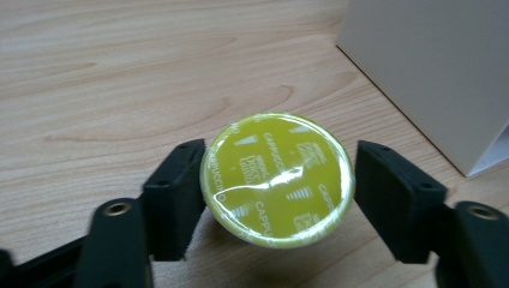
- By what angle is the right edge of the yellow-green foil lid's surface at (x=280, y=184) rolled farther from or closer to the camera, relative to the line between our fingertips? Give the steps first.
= Normal (right, down, forward): (0.01, -0.50, -0.87)
Line between the fingertips: (1.00, 0.01, 0.00)
Result: 0 degrees
